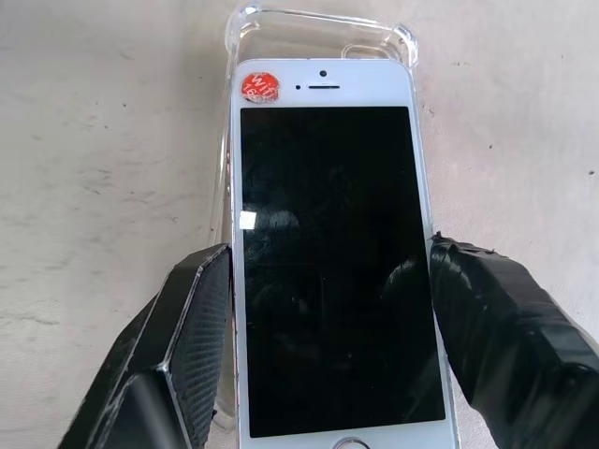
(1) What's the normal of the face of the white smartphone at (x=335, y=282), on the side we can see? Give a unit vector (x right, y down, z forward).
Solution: [0.05, -0.22, -0.97]
